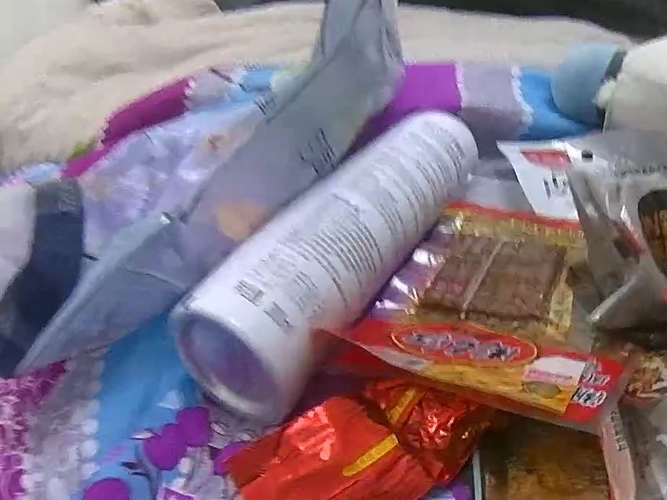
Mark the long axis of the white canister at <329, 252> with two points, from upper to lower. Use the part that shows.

<468, 128> and <207, 392>

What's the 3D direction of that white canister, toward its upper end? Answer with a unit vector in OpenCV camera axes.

x=0.54, y=-0.53, z=0.66

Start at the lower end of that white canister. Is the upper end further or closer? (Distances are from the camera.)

Further.

